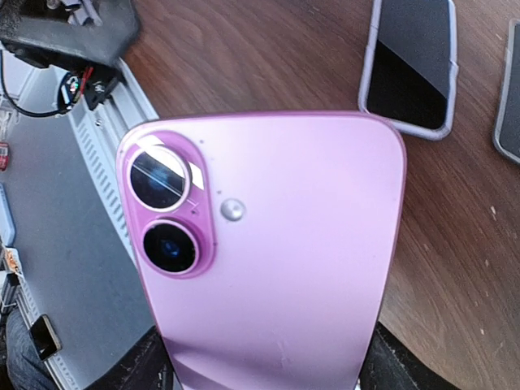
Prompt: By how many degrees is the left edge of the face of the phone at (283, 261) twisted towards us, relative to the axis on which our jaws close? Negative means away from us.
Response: -2

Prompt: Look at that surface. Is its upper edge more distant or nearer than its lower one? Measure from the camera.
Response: Nearer.

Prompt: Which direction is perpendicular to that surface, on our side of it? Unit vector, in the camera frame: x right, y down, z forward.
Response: (-0.06, 0.28, -0.96)

